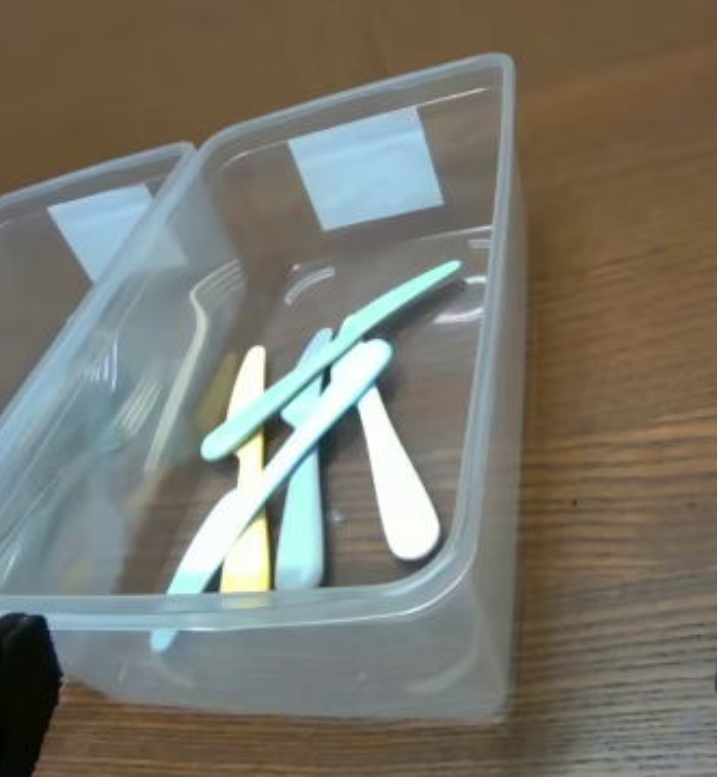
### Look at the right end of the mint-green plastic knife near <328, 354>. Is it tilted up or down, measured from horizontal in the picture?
Up.

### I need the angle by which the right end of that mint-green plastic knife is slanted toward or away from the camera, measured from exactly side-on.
16 deg away from the camera.

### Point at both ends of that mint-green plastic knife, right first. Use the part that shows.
<451, 253> and <204, 456>

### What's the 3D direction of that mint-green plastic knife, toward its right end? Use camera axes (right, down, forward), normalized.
(0.73, -0.63, 0.26)

